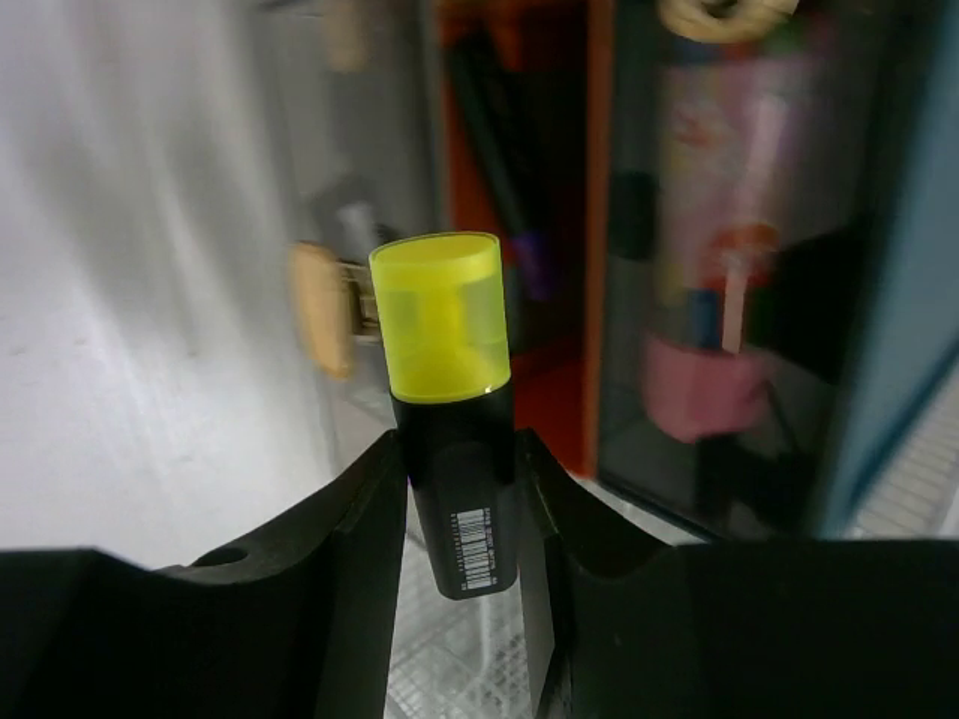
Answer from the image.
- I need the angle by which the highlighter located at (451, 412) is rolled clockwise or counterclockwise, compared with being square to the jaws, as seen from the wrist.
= 6° counterclockwise
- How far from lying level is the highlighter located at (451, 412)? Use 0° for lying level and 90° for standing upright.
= 2°
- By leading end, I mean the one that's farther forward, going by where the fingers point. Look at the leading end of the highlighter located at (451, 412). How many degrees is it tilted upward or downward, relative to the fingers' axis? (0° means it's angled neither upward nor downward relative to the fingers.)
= 66° upward
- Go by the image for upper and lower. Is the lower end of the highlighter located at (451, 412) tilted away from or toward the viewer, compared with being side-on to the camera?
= away from the viewer
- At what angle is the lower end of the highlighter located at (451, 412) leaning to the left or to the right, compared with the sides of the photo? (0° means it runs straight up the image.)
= 9° to the right
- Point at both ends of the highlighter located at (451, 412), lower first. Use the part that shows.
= (481, 595) and (422, 236)
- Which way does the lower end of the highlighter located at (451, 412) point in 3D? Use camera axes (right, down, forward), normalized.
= [0.12, 0.89, 0.43]
